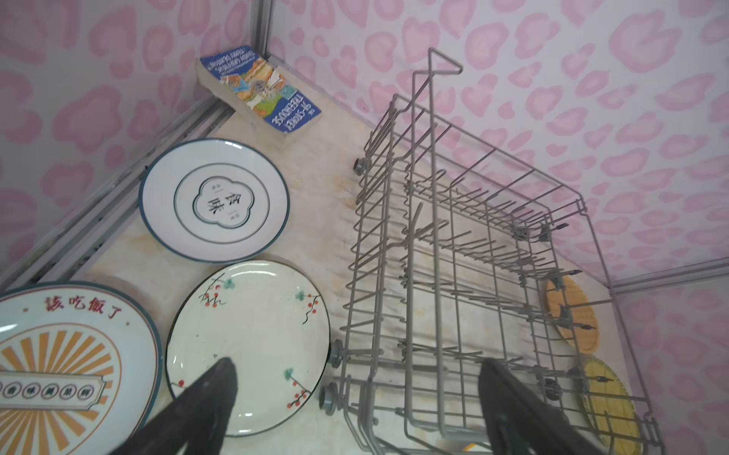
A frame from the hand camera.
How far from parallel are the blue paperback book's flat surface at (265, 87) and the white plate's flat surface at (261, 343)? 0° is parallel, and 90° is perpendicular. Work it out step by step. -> Normal (right, down, forward): x=0.47, y=-0.46, z=-0.75
Other normal: x=0.43, y=-0.41, z=-0.80
Result: 5°.
